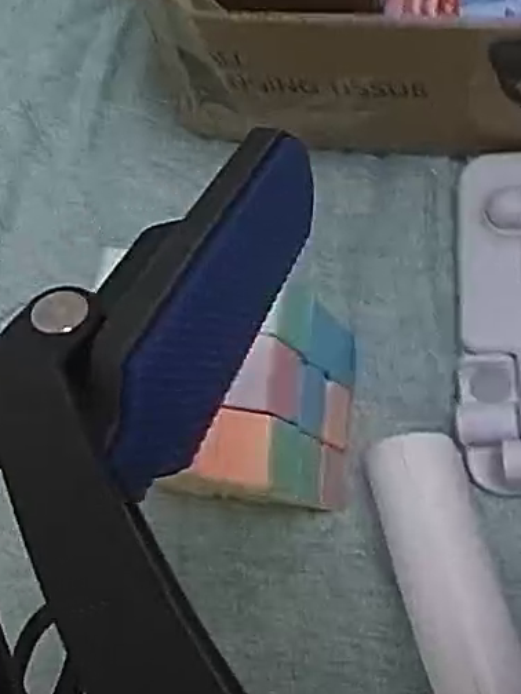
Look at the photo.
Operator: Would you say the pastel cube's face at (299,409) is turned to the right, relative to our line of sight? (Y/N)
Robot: Y
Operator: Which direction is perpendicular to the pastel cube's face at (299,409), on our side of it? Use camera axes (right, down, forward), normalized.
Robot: [0.90, 0.05, -0.43]
